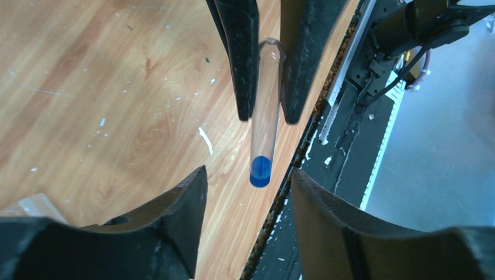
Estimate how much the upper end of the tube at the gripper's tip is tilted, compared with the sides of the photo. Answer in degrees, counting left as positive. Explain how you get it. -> Ends: upper 274,38; lower 258,187
Result: -6
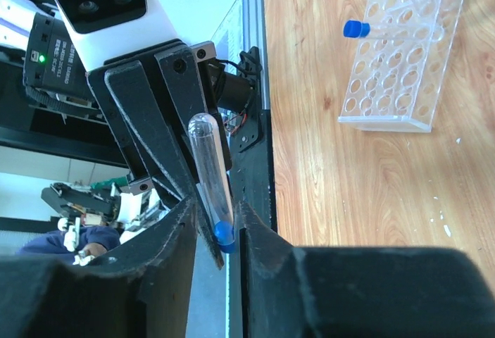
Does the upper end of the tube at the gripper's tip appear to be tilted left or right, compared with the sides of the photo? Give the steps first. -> Ends: upper 201,113; lower 229,253
Result: Left
